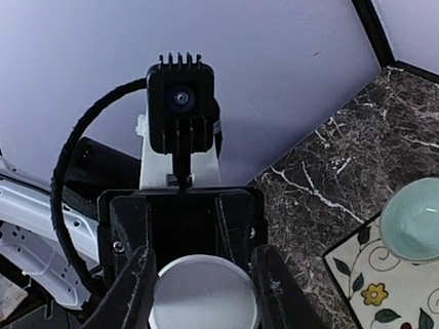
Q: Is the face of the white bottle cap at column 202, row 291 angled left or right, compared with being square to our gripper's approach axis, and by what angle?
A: Left by 5 degrees.
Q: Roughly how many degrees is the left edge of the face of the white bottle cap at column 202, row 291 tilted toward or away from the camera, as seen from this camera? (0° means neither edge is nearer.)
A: Away by 5 degrees.
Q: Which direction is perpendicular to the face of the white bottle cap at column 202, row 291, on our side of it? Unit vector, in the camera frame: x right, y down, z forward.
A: x=-0.03, y=-0.04, z=-1.00
